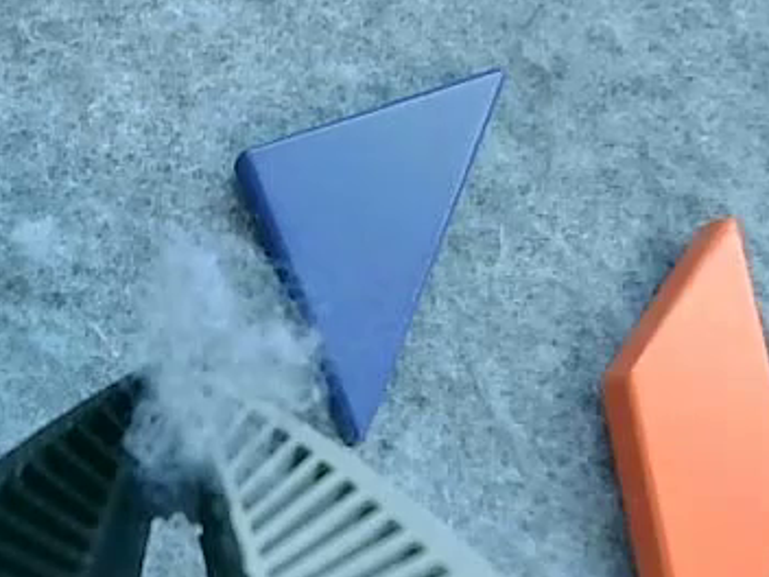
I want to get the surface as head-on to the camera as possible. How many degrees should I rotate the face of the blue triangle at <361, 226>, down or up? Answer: Turn it 13 degrees down
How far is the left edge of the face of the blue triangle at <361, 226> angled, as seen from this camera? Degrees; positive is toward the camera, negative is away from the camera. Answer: 16
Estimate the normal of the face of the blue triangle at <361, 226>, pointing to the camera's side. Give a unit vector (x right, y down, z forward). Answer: x=0.29, y=-0.16, z=-0.94
